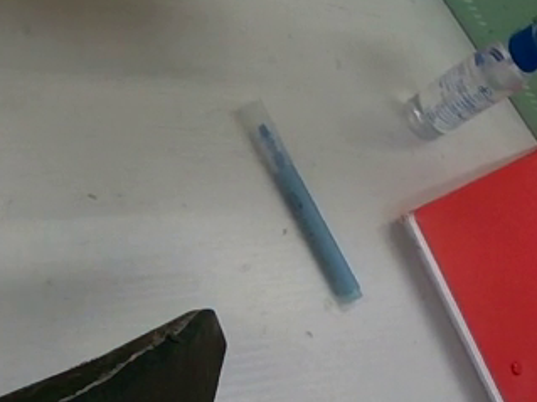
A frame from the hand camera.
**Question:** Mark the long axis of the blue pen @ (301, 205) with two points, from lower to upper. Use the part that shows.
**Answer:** (353, 301) and (247, 105)

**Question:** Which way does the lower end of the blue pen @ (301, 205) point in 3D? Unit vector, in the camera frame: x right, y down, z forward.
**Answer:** x=0.46, y=0.88, z=-0.13

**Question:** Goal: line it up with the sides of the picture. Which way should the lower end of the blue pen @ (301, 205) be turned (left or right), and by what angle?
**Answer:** Turn it 28° left

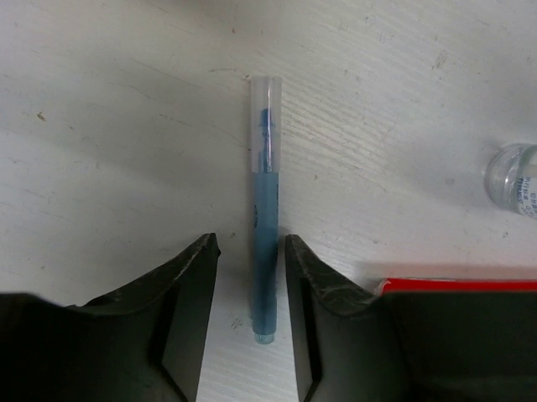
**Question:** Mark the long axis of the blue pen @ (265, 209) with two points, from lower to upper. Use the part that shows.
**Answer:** (265, 343) and (265, 76)

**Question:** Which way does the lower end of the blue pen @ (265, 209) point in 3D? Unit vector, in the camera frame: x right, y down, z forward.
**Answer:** x=0.00, y=0.99, z=0.14

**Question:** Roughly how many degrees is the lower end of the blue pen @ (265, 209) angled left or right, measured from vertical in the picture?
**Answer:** 0°

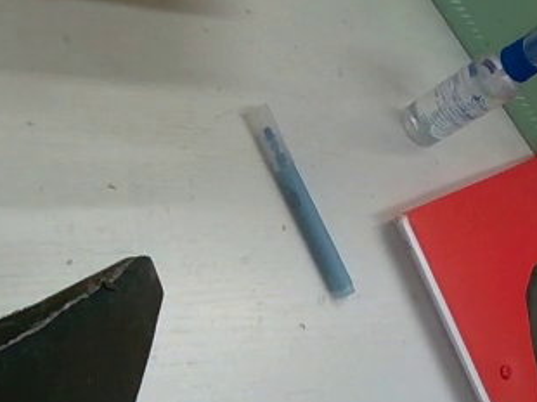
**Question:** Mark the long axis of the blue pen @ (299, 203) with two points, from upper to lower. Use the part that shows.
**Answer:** (254, 108) and (345, 297)

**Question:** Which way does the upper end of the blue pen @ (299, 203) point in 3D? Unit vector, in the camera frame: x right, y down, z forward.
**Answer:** x=-0.42, y=-0.89, z=0.15

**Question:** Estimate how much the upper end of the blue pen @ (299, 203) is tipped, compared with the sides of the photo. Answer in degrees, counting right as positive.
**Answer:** -26

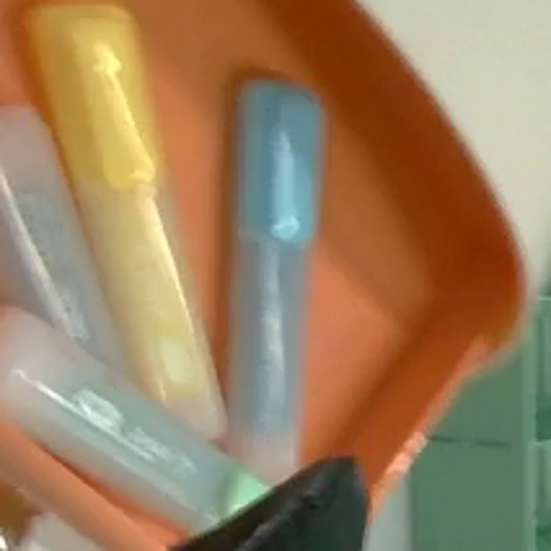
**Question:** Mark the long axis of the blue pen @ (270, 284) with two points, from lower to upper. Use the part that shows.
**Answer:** (256, 482) and (286, 82)

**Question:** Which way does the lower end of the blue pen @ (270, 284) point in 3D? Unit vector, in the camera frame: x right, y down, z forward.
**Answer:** x=-0.08, y=1.00, z=-0.01

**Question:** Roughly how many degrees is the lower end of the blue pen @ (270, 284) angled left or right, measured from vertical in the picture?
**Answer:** 4° left

